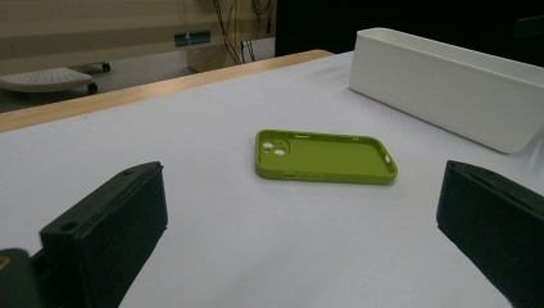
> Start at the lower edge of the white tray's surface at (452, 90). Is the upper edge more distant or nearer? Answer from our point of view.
Nearer.
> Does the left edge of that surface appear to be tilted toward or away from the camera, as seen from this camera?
Away.
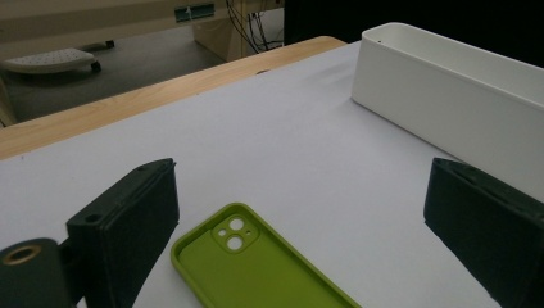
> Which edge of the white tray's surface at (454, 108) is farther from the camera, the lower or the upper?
Lower.
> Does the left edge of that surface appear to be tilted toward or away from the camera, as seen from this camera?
Away.
